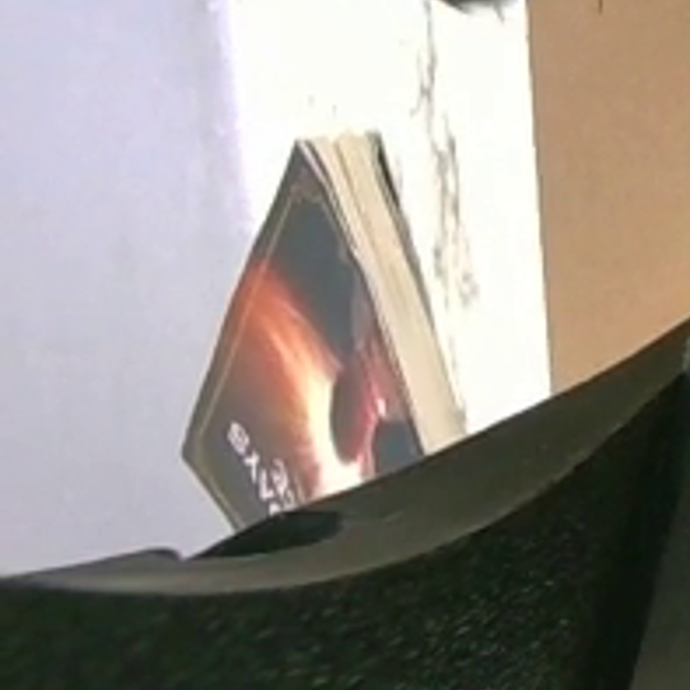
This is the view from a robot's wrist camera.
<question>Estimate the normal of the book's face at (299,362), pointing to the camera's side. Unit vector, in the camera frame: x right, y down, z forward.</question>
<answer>x=-0.91, y=0.25, z=-0.32</answer>
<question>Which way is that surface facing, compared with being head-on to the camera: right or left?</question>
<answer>Left</answer>
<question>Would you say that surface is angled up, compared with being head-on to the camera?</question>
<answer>No</answer>
